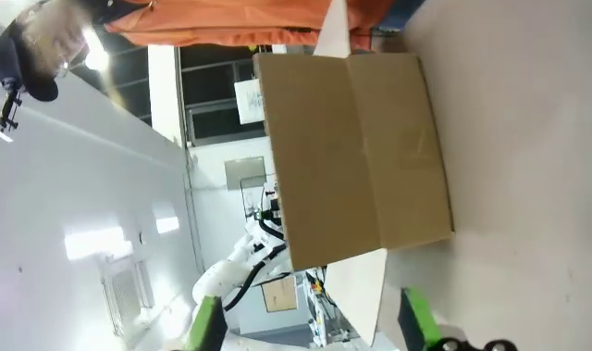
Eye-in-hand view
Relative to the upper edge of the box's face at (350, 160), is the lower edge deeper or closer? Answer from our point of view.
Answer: closer
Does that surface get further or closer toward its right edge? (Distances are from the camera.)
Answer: further
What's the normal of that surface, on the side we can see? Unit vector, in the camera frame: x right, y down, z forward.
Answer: (0.18, -0.11, -0.98)
